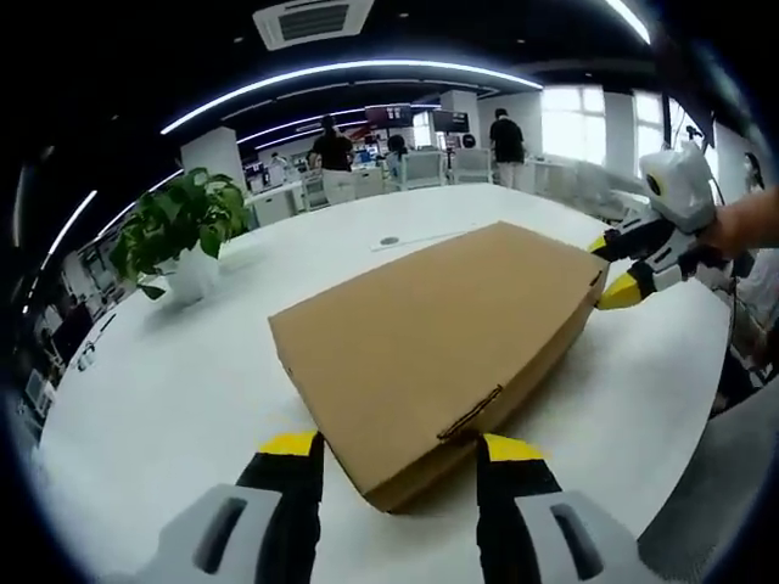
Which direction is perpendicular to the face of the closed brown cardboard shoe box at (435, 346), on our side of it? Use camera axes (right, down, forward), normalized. x=-0.13, y=-0.83, z=-0.54
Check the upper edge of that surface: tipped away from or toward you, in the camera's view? away from me
